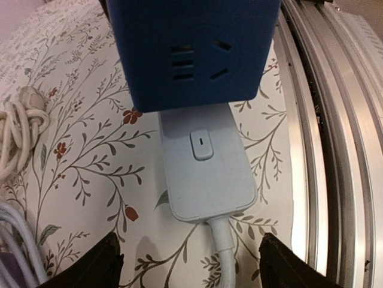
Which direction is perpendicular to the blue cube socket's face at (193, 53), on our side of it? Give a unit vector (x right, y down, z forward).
(0.15, 0.83, -0.54)
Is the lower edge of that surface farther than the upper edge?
yep
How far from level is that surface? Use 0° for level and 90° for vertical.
85°
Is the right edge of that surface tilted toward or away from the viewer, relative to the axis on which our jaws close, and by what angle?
away by 9°
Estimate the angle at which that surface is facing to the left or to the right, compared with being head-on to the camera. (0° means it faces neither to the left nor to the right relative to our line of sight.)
right by 11°
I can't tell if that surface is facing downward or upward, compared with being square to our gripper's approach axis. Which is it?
down
